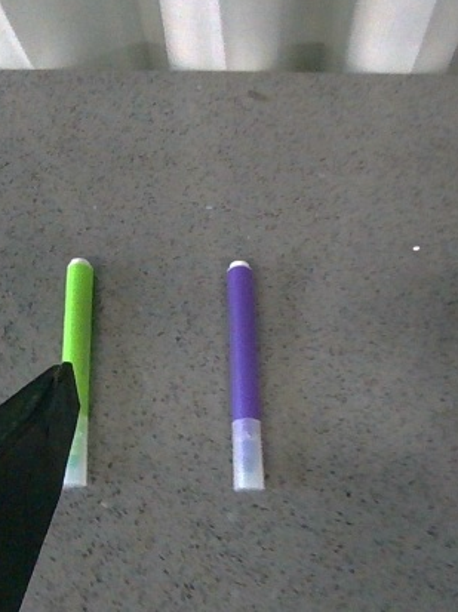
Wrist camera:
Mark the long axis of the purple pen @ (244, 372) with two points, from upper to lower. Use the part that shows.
(239, 261) and (248, 490)
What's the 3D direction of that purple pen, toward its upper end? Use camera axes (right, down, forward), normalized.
(-0.02, -0.89, 0.45)
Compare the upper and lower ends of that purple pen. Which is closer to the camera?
lower
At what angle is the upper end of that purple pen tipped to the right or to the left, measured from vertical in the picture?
left by 2 degrees
